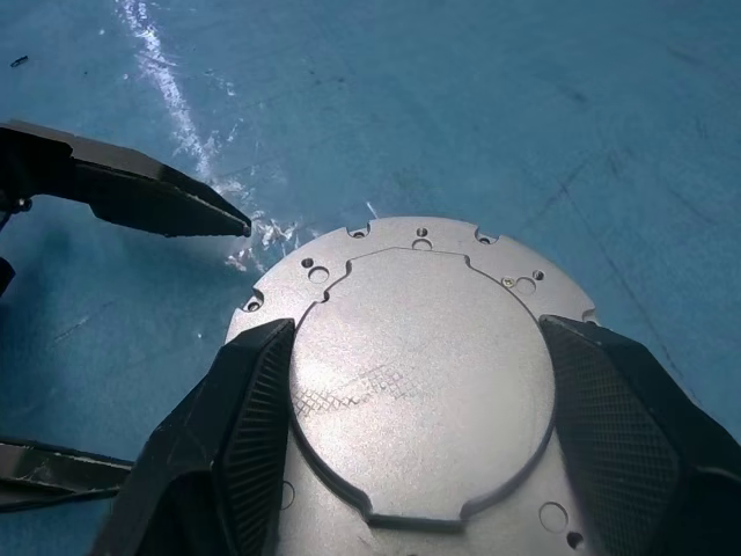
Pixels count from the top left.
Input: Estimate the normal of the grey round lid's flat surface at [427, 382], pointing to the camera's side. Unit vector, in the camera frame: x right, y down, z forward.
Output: x=-0.02, y=-0.58, z=-0.82
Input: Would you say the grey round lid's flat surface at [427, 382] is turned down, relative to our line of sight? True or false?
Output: False.
